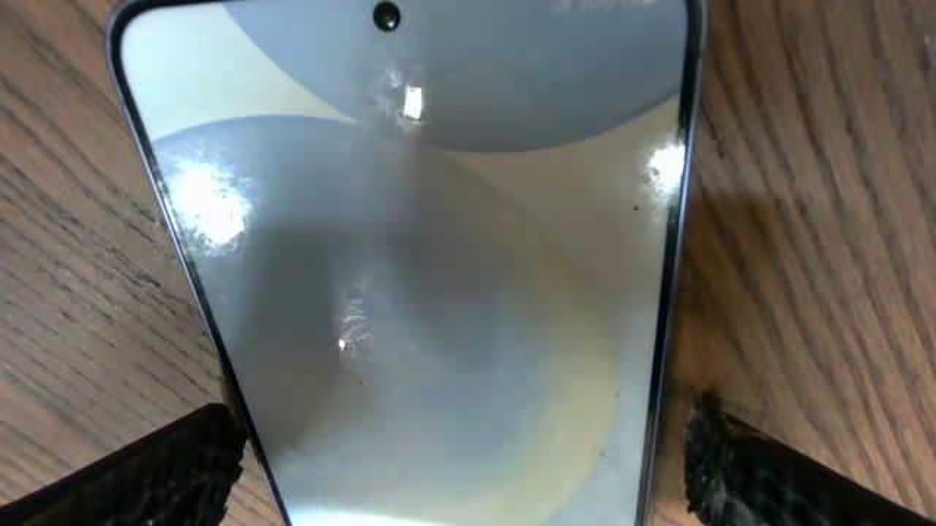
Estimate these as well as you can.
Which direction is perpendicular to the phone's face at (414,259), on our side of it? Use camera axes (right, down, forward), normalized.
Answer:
(-0.02, 0.42, -0.91)
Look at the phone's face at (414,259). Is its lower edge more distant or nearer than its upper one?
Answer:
More distant
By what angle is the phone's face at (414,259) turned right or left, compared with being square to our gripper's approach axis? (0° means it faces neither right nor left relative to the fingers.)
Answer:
Left by 1°
